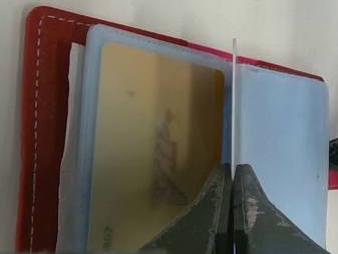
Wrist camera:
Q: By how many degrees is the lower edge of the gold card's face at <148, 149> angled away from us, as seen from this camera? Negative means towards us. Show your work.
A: Normal (right, down, forward): x=0.64, y=0.00, z=-0.77
Result: 3
